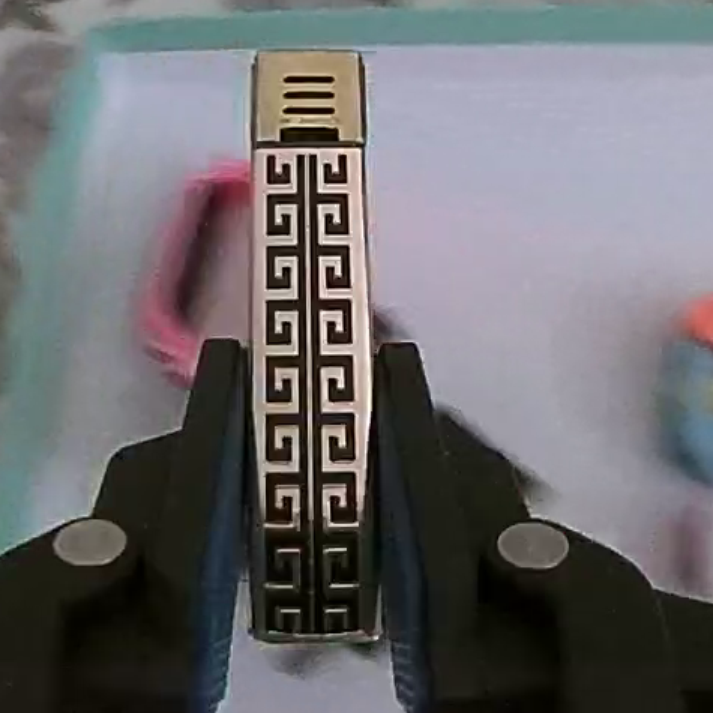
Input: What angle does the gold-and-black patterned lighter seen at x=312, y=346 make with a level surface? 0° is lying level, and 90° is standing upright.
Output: 5°.
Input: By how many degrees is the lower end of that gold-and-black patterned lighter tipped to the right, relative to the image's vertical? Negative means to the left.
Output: 1
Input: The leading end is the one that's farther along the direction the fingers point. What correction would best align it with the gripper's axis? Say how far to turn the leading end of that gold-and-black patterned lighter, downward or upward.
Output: Turn it down by 49°.
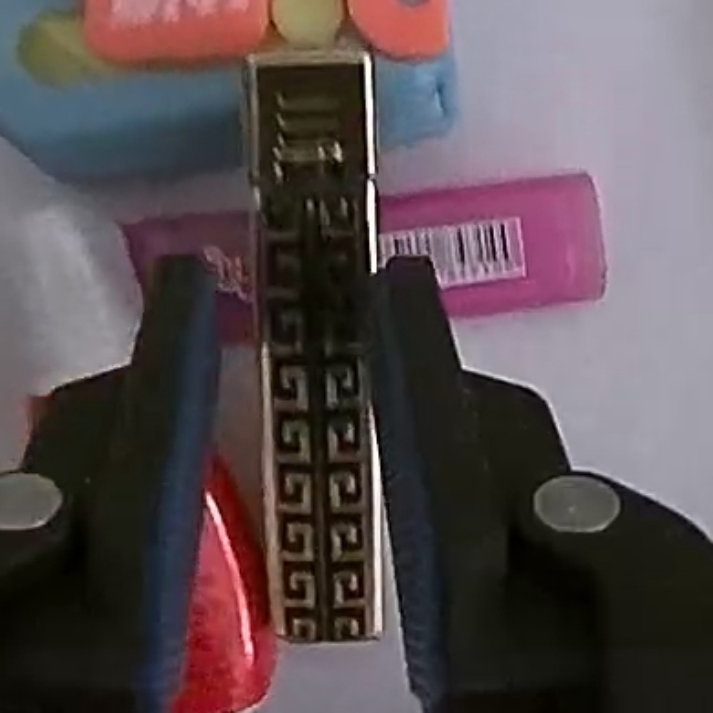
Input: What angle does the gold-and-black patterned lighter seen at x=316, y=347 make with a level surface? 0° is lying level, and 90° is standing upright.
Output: 15°.
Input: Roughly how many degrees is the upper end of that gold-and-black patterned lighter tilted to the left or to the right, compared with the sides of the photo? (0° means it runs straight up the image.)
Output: Left by 1°.
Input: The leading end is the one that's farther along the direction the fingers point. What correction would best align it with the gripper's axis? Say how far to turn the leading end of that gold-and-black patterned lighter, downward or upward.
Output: Turn it down by 72°.
